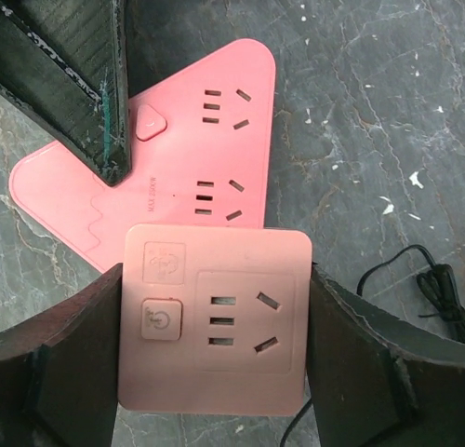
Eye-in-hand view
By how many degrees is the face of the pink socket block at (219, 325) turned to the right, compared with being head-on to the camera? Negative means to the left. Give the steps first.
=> Normal (right, down, forward): x=0.07, y=-0.04, z=-1.00
Result: 2
